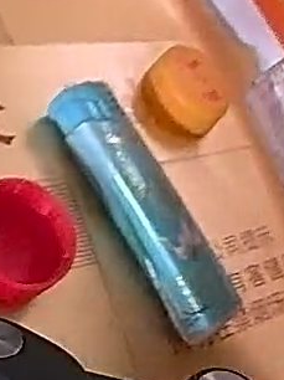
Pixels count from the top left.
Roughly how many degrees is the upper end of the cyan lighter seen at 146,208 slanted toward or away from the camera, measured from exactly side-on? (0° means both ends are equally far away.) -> 9° away
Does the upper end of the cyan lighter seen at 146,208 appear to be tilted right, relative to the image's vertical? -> No
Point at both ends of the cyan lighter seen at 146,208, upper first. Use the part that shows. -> 71,83 and 215,334
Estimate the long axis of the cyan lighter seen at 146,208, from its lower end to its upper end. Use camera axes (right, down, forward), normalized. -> x=-0.52, y=-0.84, z=0.17
